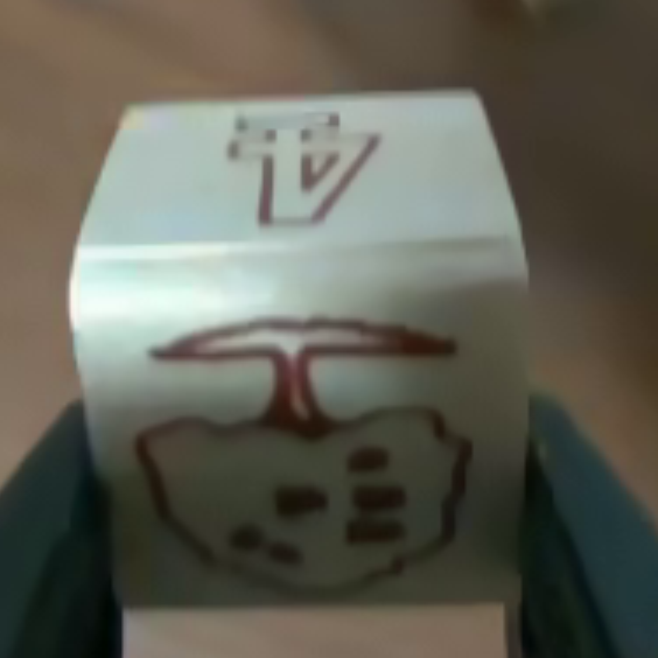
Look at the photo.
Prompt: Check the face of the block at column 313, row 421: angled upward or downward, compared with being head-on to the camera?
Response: Down

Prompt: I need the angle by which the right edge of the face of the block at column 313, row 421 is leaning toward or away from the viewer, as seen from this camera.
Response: Away by 3 degrees

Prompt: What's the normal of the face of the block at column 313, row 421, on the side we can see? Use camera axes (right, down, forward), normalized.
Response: [0.06, 0.53, -0.85]

